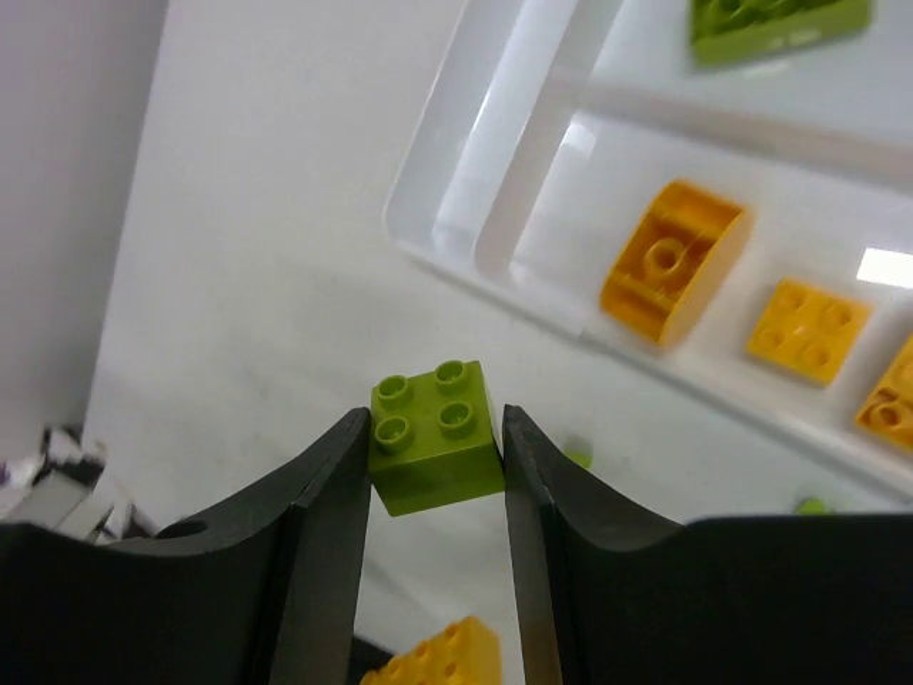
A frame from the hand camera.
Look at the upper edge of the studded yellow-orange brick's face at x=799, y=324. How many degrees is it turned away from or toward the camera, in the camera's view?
6 deg away
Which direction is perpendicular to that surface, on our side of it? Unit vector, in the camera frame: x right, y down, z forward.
x=-0.50, y=-0.08, z=-0.86
